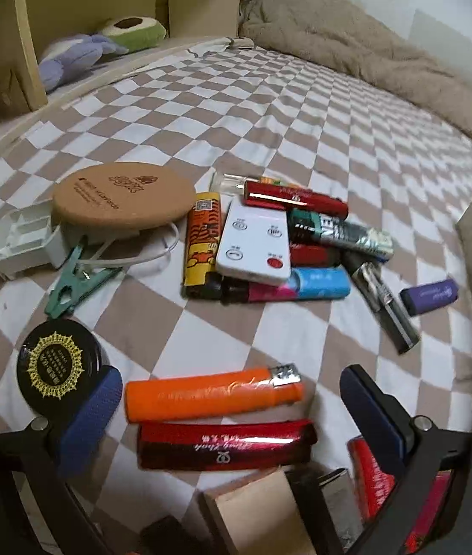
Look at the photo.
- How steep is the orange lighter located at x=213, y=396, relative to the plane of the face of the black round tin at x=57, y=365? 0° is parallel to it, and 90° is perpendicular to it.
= 2°
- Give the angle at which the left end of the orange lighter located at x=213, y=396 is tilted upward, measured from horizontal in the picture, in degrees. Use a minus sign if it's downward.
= -7
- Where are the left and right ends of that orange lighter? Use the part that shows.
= x=124, y=402 and x=302, y=381
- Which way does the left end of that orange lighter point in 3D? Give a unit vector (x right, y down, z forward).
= (-0.98, 0.07, -0.19)
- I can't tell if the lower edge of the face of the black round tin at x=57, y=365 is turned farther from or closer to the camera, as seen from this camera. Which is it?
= Closer to the camera
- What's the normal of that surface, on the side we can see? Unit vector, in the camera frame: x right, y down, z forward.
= (0.16, -0.53, -0.83)
